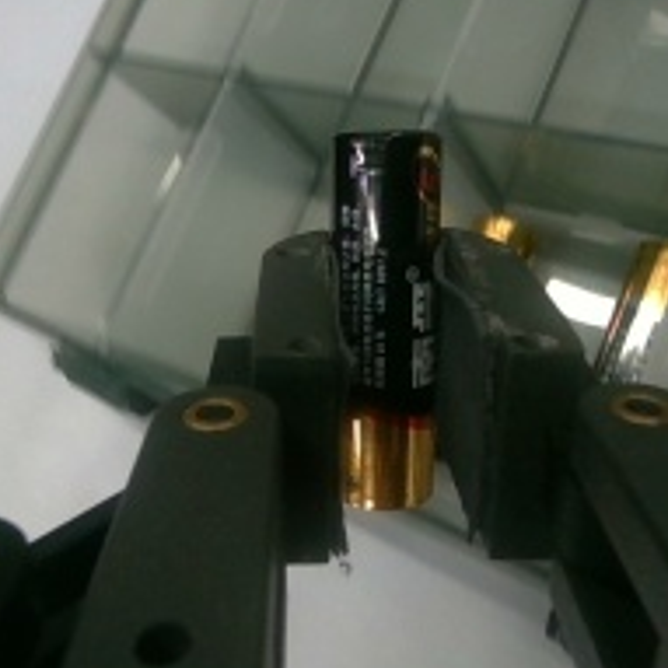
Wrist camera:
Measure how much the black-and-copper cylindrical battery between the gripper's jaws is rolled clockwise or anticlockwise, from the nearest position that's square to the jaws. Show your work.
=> Ends: lower (400, 508); upper (387, 132)
Axis, upper to lower (right, down, forward): (0.06, 0.94, 0.33)
Fingers: (-0.01, -0.33, 0.94)
Result: 4 degrees anticlockwise
